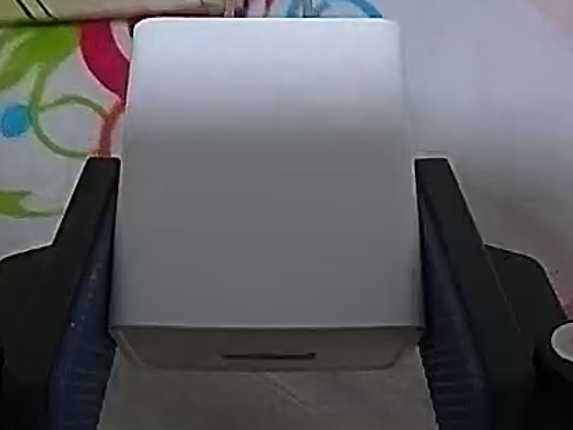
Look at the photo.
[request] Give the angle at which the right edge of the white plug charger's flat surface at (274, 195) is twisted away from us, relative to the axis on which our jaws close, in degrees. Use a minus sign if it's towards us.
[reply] -2
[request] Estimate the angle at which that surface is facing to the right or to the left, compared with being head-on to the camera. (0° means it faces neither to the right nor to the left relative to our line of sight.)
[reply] left by 1 degree
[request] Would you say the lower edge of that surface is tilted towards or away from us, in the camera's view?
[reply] towards
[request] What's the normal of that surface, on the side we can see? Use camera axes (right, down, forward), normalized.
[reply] [0.00, -0.34, -0.94]
